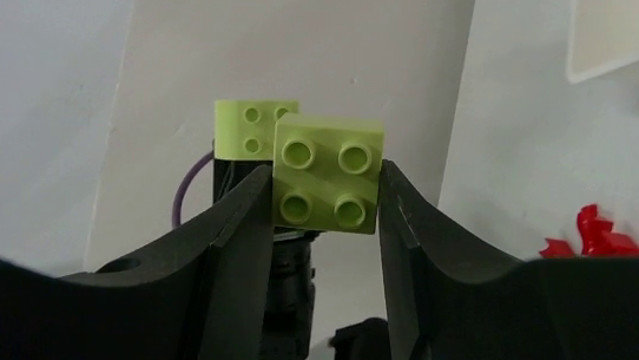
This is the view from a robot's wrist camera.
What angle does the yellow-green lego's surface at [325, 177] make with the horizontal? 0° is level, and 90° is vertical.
90°

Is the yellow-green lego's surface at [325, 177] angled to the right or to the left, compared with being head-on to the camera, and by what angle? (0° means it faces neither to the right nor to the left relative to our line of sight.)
To the right by 1°

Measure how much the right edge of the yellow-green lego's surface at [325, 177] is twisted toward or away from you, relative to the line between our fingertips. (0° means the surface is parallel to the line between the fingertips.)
Away from me by 3°

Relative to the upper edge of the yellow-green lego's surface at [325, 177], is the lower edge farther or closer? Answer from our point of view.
Farther

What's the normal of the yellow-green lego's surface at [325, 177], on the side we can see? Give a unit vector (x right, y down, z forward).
[0.00, 0.22, -0.97]

